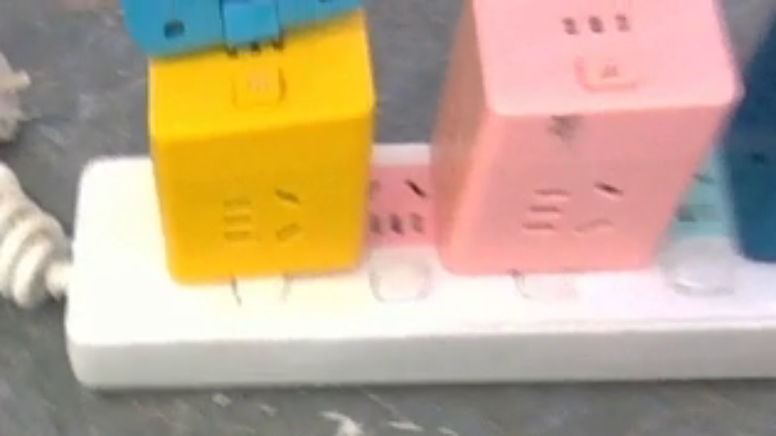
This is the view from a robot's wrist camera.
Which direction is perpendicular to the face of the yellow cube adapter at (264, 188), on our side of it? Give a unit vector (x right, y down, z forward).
[0.13, 0.71, -0.69]

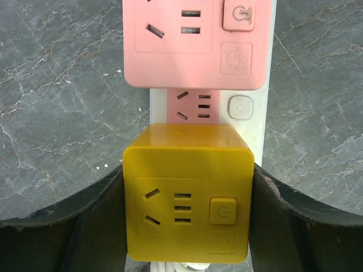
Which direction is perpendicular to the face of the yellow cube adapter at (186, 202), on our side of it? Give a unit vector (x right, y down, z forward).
[-0.08, 0.21, -0.98]

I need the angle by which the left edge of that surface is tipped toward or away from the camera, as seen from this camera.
4 deg away

